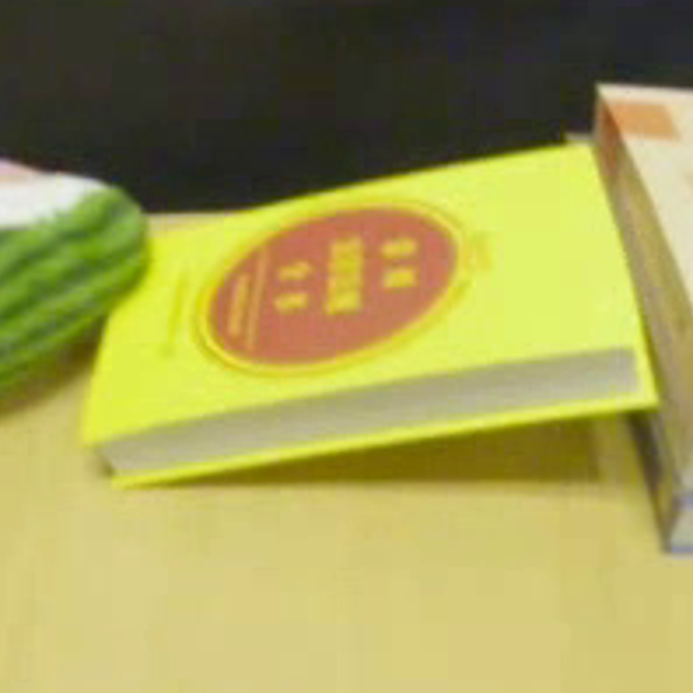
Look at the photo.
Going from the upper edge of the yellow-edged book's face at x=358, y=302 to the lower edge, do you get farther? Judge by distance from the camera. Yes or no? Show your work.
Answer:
Normal (right, down, forward): x=-0.32, y=-0.69, z=-0.65
Result: no
